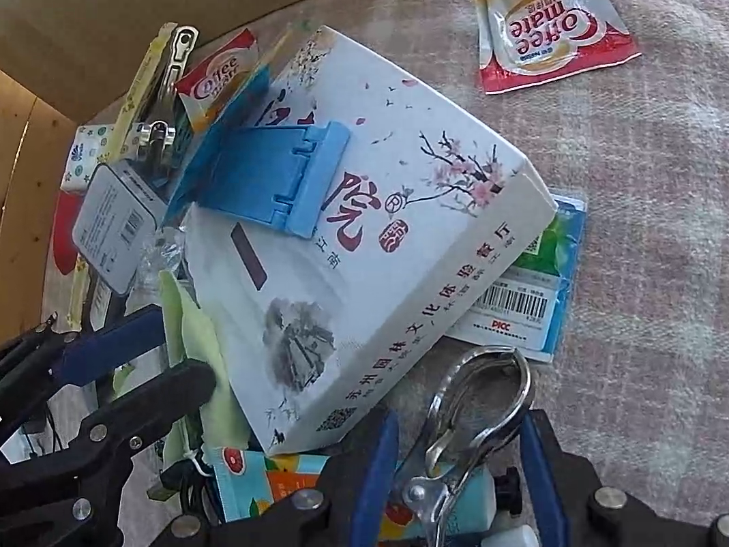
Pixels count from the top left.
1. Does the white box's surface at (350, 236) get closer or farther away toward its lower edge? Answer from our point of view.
closer
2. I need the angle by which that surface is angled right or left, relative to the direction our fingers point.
26 deg left
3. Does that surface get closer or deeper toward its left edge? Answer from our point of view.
deeper
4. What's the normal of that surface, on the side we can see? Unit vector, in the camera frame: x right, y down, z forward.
x=-0.60, y=-0.16, z=-0.78
